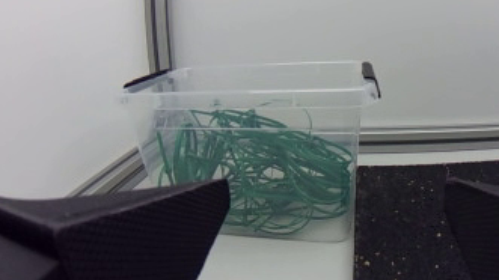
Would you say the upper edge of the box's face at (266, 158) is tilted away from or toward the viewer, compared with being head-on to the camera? toward
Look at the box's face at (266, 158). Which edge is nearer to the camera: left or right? right
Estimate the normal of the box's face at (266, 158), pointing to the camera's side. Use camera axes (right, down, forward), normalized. (-0.31, 0.45, -0.84)
